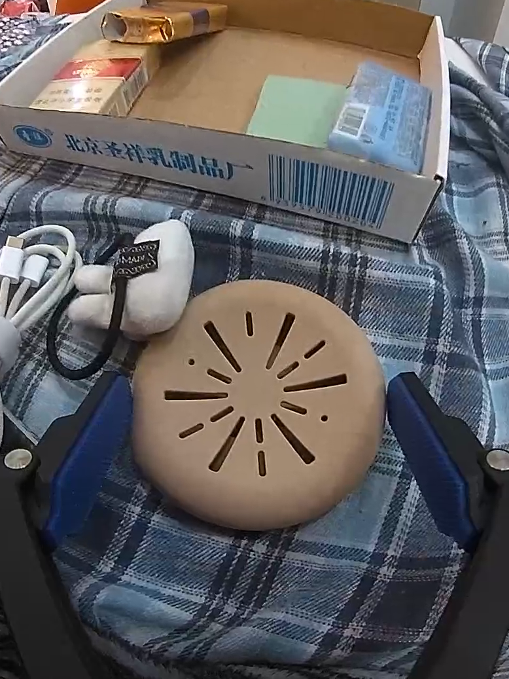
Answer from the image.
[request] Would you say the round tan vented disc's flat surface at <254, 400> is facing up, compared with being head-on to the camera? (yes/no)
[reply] Yes
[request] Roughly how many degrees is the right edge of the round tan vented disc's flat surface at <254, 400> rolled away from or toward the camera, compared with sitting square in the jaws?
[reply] 2° toward
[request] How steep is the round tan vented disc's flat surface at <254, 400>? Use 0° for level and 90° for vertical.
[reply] 2°
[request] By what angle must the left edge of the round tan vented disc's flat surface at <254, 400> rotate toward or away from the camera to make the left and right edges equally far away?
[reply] Turn it 3° toward the camera
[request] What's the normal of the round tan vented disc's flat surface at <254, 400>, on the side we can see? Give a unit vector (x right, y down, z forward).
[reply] [-0.05, -0.42, -0.91]
